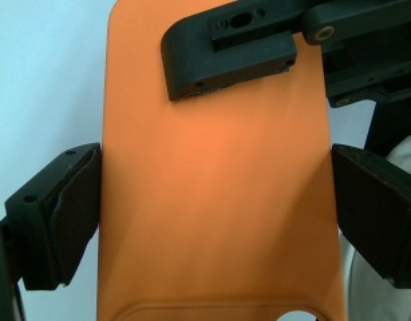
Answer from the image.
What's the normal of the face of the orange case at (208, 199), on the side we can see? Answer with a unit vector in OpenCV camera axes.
x=0.06, y=-0.17, z=-0.98
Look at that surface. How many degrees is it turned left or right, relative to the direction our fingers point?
2 deg right.
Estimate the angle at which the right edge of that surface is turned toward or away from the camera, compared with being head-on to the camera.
4 deg away.
